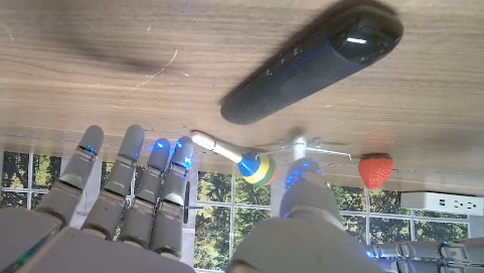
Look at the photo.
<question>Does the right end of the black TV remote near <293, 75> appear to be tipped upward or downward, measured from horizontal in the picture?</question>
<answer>up</answer>
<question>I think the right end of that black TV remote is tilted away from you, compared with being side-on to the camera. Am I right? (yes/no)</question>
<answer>no</answer>
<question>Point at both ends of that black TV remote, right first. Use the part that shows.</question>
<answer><398, 11> and <223, 118></answer>
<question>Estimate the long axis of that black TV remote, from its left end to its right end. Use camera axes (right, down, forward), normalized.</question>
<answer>(0.59, -0.22, -0.78)</answer>
